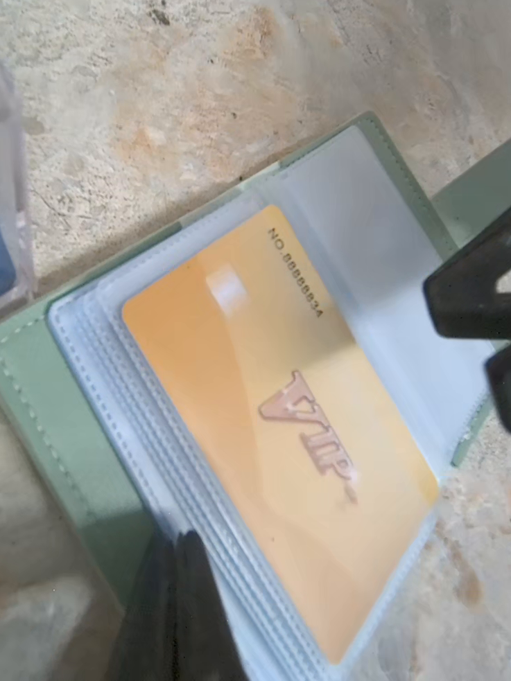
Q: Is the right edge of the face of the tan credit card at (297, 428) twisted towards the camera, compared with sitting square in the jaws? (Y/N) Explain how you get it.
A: Normal (right, down, forward): (0.59, -0.18, -0.79)
Line between the fingertips: (0.98, -0.01, 0.19)
Result: N
